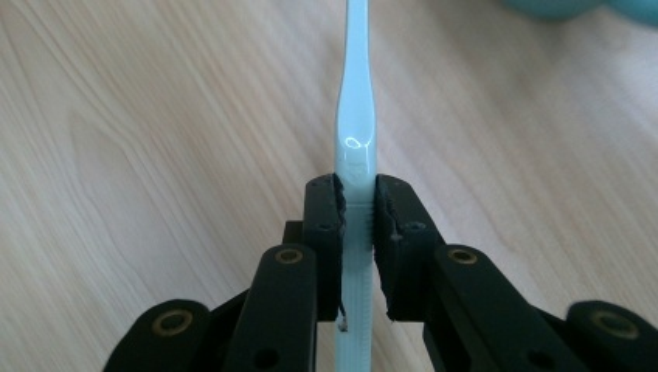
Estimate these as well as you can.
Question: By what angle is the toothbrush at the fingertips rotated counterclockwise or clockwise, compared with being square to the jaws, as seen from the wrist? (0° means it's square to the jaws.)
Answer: counterclockwise by 1 deg

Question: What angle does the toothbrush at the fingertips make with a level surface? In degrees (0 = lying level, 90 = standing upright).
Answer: 6 deg

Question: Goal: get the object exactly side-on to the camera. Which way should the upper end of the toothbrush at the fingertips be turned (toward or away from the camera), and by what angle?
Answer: turn it away from the camera by 6 deg

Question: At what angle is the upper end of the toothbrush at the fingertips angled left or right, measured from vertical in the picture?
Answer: 0 deg

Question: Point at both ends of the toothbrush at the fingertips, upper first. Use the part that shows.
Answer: x=355, y=0 and x=358, y=371

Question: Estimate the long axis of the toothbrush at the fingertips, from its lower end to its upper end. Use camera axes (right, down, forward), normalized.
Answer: [-0.01, -1.00, -0.07]

